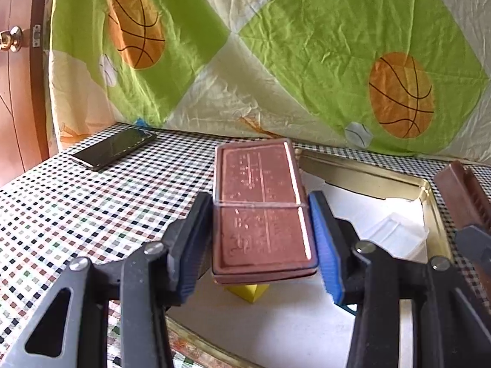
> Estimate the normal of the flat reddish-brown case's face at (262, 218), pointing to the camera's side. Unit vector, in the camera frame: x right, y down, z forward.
(-0.06, -0.57, -0.82)
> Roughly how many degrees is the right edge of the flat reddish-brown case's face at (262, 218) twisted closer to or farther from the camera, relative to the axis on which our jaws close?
closer to the camera by 2 degrees
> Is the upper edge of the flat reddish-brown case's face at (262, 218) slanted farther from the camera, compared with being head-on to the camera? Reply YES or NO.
YES
